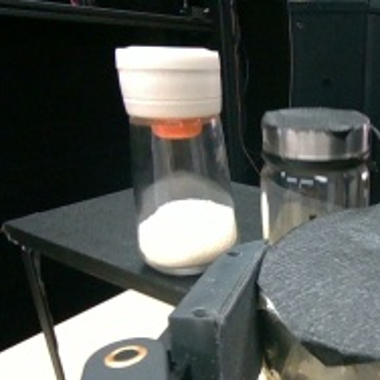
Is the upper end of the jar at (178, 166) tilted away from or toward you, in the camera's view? Toward
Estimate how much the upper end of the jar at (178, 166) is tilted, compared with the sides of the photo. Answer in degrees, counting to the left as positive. 7
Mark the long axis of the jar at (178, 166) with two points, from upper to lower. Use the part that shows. (163, 47) and (192, 274)
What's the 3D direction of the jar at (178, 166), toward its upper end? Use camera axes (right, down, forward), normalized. x=-0.09, y=-0.97, z=-0.23
